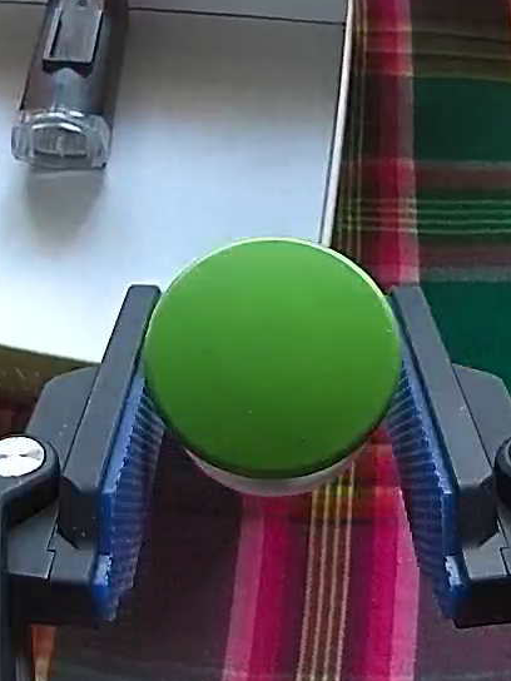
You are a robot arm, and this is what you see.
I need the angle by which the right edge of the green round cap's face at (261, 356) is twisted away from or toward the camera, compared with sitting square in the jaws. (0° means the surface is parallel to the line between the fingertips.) 2° toward the camera.
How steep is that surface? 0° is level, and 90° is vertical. 8°.
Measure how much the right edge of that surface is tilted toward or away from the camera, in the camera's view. 2° toward the camera.
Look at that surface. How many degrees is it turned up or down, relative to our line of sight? 17° up.
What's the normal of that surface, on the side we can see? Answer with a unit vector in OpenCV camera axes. (-0.04, -0.32, -0.95)
